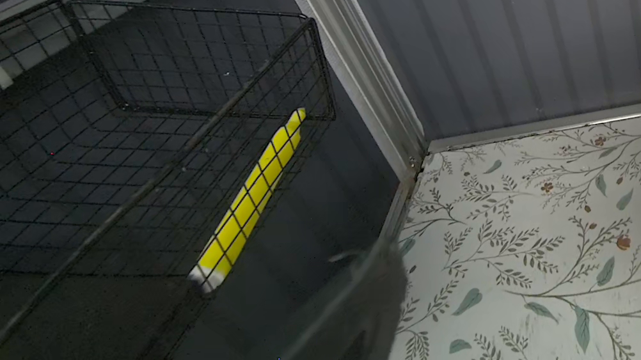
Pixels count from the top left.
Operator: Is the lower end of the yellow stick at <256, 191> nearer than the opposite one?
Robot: yes
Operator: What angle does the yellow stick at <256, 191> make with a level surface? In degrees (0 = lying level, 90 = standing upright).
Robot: 6 deg
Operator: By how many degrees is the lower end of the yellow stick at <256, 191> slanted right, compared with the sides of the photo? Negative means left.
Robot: -29
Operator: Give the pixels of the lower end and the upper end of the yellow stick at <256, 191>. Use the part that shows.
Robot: <200, 291> and <302, 108>
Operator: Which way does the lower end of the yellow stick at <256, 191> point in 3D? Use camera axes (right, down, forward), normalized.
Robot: (-0.28, 0.80, -0.53)
